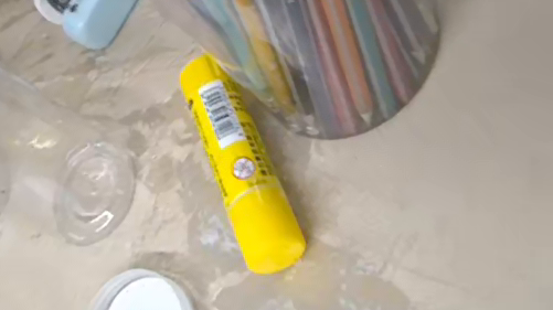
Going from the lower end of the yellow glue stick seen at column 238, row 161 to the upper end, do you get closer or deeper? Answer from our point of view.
deeper
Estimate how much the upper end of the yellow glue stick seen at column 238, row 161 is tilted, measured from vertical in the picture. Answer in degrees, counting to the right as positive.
-22
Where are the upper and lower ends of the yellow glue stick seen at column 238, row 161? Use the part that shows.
column 196, row 58 and column 283, row 269
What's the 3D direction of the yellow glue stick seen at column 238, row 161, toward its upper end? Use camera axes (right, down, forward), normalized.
(-0.38, -0.81, 0.45)
